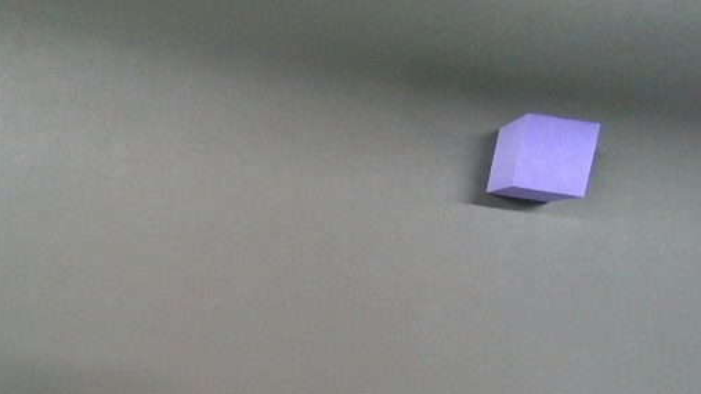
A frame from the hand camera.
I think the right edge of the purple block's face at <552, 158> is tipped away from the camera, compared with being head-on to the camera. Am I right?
yep
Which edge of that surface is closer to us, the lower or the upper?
lower
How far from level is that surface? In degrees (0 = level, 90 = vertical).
1 degree
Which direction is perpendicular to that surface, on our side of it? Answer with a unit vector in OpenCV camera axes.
[0.11, -0.11, -0.99]
